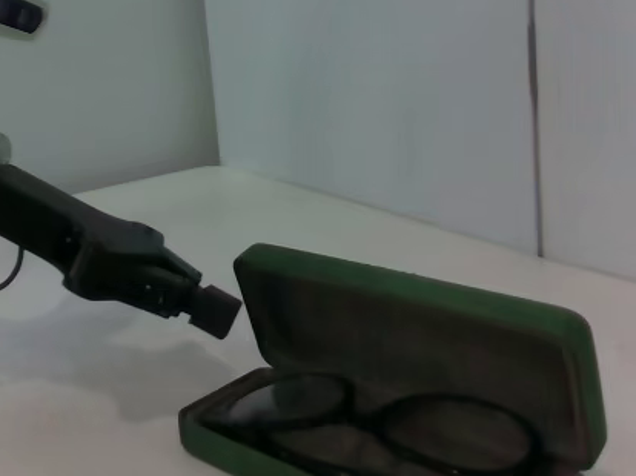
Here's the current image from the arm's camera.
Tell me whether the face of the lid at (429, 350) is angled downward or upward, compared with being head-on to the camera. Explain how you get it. Normal (right, down, forward): x=-0.51, y=0.54, z=-0.67
Result: down
